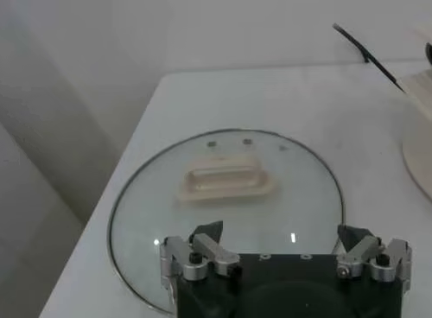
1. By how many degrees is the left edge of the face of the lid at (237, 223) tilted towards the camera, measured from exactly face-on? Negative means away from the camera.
-7
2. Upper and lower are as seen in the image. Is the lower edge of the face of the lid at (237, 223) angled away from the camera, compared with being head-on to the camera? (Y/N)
N
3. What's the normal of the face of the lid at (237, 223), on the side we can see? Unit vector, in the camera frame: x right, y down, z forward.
(-0.15, -0.72, -0.68)
